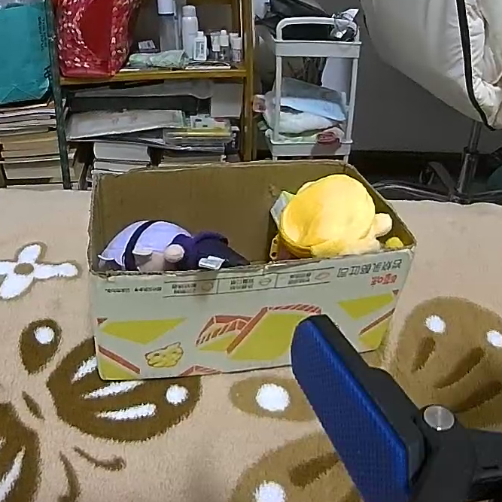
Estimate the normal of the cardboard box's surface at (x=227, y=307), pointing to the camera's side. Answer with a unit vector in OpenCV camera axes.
(0.25, 0.61, -0.75)

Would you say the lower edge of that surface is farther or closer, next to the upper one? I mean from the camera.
farther

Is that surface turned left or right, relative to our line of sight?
right

